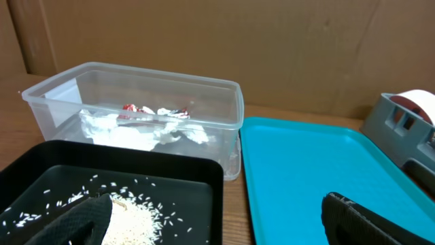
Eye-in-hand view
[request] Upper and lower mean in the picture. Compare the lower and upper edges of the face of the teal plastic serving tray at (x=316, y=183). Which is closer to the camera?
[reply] The lower edge.
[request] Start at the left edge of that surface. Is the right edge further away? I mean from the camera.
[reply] Yes.
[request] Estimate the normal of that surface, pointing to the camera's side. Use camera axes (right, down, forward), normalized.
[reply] (0.13, -0.86, -0.49)
